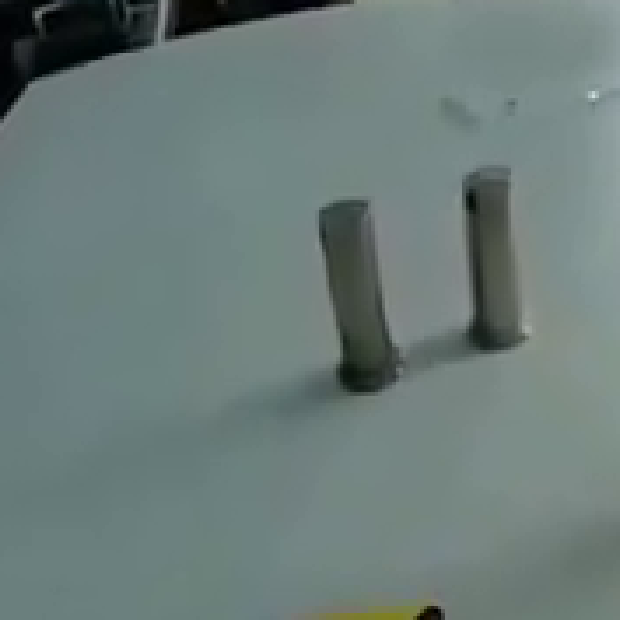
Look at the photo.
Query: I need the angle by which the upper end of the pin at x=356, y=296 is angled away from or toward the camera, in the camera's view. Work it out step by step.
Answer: Ends: upper x=343, y=200; lower x=375, y=390
Axis, lower to upper (right, down, forward): x=-0.19, y=-0.85, z=-0.49
Result: 30 degrees toward
